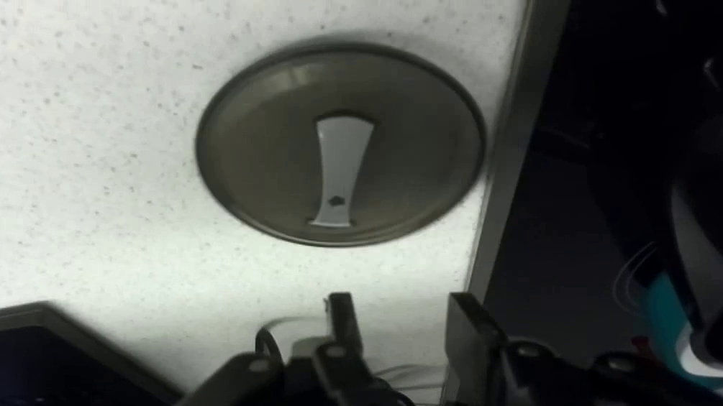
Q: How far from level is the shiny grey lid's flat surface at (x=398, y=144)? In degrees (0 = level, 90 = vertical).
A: 1°.
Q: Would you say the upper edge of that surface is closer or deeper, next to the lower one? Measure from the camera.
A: Closer.
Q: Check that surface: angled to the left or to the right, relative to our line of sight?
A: To the right.
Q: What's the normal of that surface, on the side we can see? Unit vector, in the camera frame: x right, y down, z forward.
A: (0.09, 0.78, -0.62)
